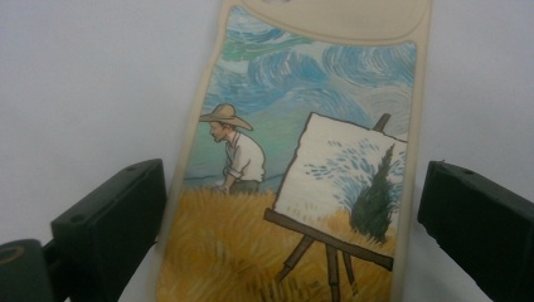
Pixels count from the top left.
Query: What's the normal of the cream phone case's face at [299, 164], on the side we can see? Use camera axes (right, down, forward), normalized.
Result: [0.05, -0.23, -0.97]
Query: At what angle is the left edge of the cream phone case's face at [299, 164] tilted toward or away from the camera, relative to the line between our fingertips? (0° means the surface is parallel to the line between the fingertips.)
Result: 2° toward
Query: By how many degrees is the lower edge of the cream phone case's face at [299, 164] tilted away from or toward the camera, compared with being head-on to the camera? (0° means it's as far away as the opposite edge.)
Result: 11° toward
